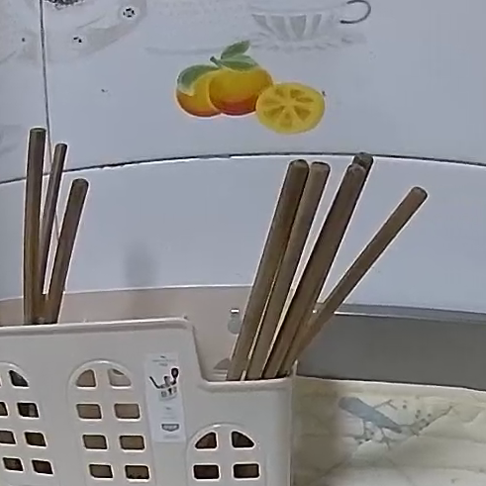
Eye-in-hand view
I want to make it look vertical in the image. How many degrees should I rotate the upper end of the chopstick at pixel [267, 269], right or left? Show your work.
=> Ends: upper [302, 160]; lower [233, 380]
Result: turn it left by 17 degrees
